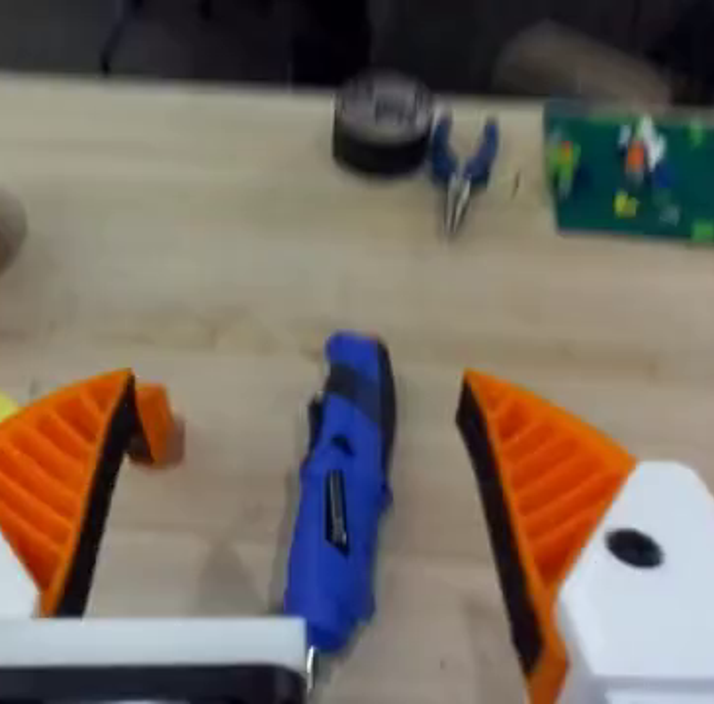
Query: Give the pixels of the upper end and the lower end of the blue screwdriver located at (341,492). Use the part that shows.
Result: (362,333) and (318,665)
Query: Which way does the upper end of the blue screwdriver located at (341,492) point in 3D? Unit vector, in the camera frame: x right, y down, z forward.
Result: (0.11, -0.79, 0.60)
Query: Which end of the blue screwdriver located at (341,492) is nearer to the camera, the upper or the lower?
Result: lower
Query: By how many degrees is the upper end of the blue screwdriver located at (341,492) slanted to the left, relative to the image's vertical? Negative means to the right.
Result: -8
